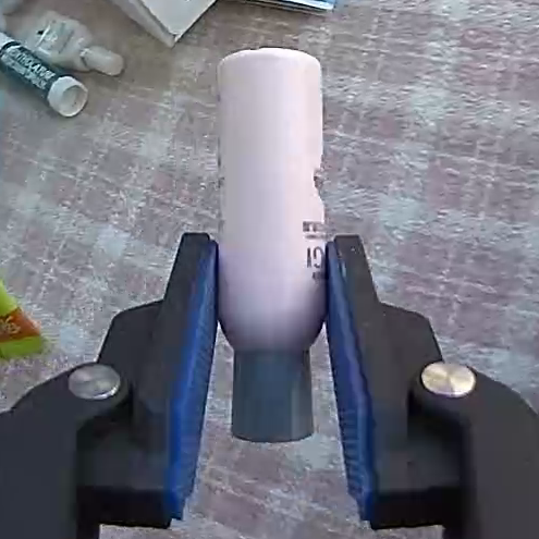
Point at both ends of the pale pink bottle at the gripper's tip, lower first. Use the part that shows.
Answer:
column 270, row 442 and column 271, row 48
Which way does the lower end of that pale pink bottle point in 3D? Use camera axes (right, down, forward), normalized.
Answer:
x=0.00, y=1.00, z=0.05
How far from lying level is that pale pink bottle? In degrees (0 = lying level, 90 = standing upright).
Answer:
15°
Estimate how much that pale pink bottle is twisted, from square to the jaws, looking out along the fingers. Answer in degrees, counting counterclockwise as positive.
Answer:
0
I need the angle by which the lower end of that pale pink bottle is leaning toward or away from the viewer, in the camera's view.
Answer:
1° away
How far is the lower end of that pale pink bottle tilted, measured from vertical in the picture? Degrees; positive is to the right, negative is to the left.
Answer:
0
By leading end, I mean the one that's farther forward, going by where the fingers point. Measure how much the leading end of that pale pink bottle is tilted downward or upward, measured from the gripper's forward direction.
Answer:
62° up
